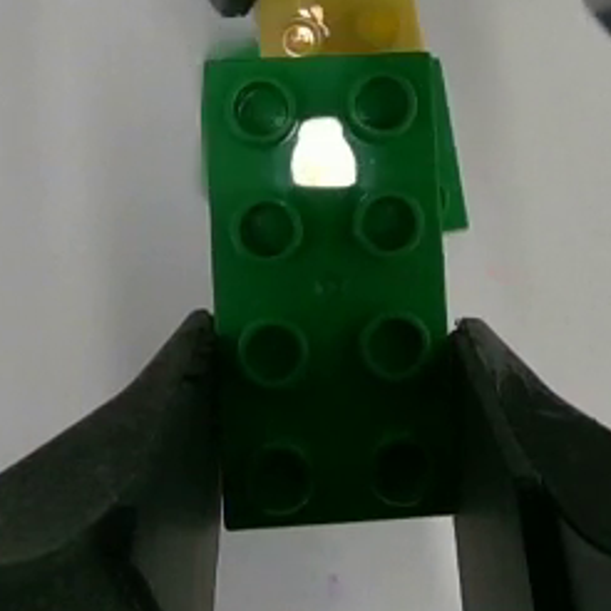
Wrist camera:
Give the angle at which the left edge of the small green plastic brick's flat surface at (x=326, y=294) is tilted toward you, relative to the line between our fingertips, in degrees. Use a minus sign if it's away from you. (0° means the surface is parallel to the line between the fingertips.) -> 2
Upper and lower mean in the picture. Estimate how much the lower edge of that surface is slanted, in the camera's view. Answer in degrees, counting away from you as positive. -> 1
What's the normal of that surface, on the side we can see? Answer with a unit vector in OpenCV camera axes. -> [-0.01, 0.03, -1.00]
